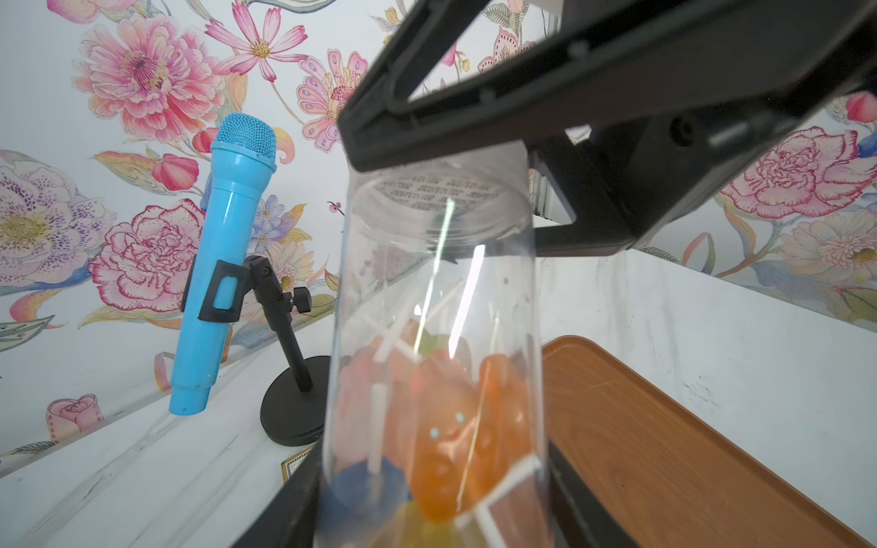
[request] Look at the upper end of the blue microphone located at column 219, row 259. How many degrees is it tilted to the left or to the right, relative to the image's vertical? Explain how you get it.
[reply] Ends: upper column 252, row 116; lower column 183, row 415
Result: 13 degrees right
